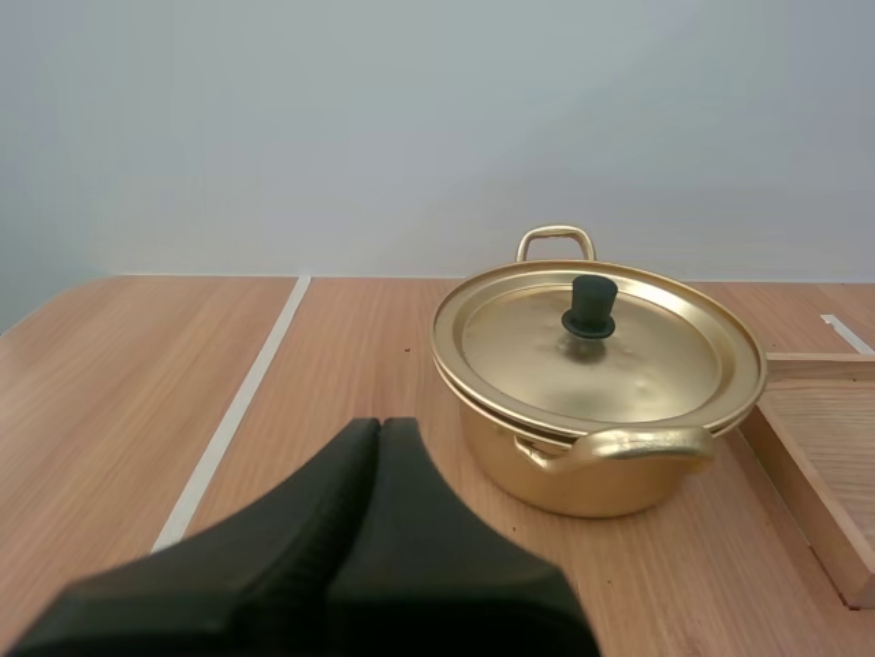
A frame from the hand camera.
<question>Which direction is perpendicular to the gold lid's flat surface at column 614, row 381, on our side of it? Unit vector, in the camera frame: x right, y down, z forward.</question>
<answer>[-0.03, -0.85, -0.53]</answer>
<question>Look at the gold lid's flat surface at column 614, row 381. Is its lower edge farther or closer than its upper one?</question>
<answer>closer</answer>
